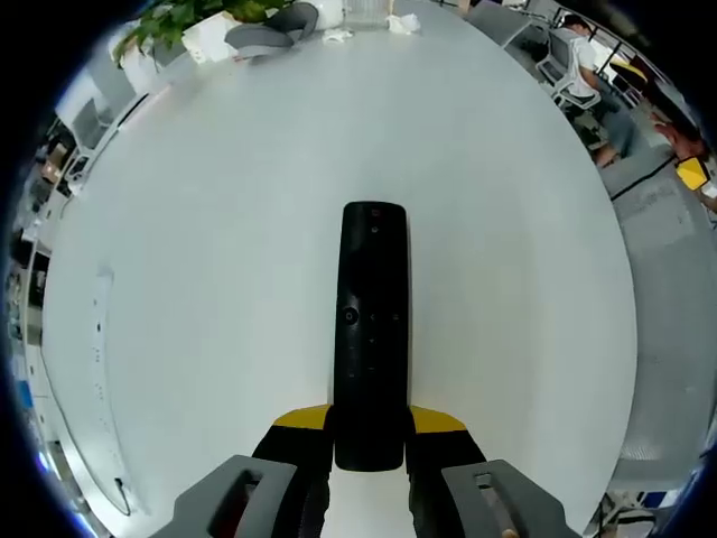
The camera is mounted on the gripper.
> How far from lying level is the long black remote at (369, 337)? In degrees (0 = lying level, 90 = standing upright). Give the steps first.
Ends: upper (371, 202); lower (367, 470)
Axis, lower to upper (right, down, forward): (0.03, -0.95, 0.32)
Up: (-0.03, -0.28, -0.96)
Result: 3 deg
